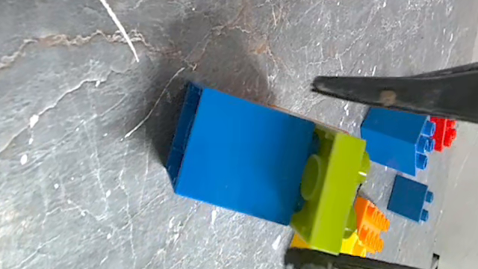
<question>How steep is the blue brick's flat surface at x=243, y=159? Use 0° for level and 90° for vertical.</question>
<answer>43°</answer>
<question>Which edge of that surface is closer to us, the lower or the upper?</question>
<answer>The upper edge</answer>
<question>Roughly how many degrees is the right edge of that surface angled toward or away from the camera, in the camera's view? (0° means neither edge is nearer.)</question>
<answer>Away from the camera by 16°</answer>
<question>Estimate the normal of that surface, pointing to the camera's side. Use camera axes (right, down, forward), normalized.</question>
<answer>x=0.26, y=0.20, z=-0.95</answer>
